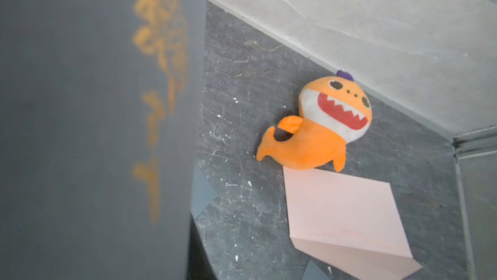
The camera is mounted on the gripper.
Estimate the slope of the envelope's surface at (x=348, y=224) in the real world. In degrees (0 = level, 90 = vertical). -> 0 deg
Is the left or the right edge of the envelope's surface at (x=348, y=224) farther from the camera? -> Right
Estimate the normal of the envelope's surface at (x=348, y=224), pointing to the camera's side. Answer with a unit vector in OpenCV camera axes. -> x=0.44, y=-0.29, z=-0.85
